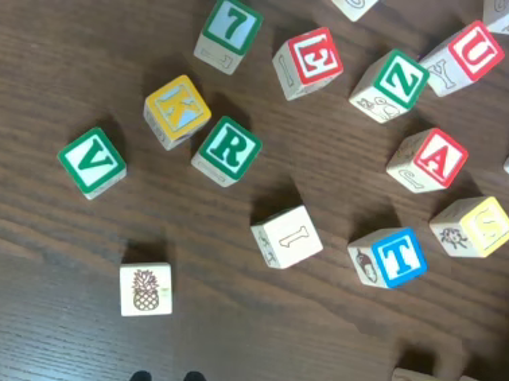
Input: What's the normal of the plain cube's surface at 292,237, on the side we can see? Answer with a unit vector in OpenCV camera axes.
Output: x=0.26, y=-0.11, z=-0.96
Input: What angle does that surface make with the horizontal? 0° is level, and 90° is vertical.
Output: 2°
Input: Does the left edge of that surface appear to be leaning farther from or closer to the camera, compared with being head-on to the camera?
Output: closer
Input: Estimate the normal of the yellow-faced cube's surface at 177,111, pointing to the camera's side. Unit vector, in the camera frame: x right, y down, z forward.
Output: x=0.29, y=-0.12, z=-0.95
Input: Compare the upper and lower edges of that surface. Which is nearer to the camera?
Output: lower
